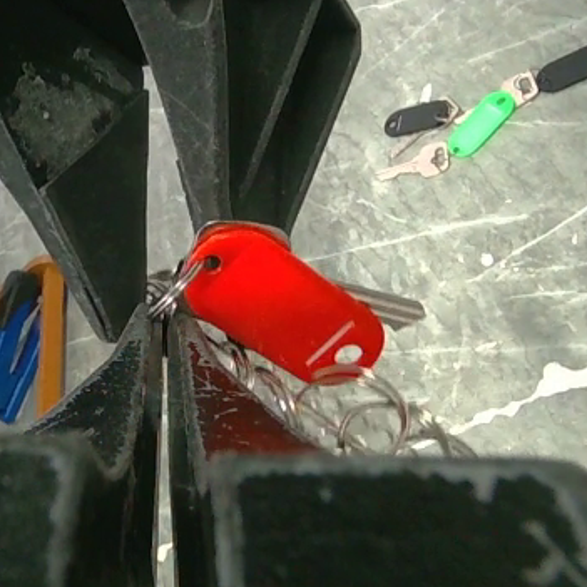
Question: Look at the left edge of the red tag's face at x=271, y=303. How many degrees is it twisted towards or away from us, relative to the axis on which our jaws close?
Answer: 4 degrees towards

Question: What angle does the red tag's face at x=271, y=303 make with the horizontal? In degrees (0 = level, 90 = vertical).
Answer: 69 degrees

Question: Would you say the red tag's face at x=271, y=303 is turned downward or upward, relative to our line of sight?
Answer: down

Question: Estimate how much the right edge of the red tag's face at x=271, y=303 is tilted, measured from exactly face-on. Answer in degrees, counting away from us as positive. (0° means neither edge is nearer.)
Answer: 11

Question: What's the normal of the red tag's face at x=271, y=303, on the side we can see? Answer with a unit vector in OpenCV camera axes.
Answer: [0.20, 0.45, -0.87]

